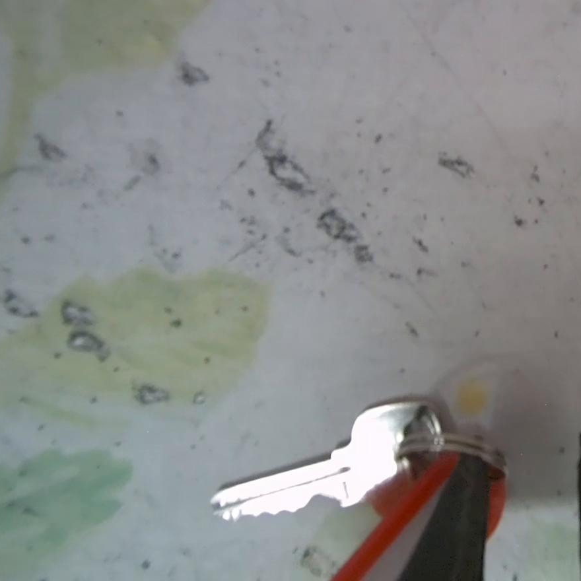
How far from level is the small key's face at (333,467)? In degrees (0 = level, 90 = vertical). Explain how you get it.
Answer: Normal (right, down, forward): [-0.38, 0.33, -0.86]
Up: [-0.37, 0.33, -0.87]
Result: 1°
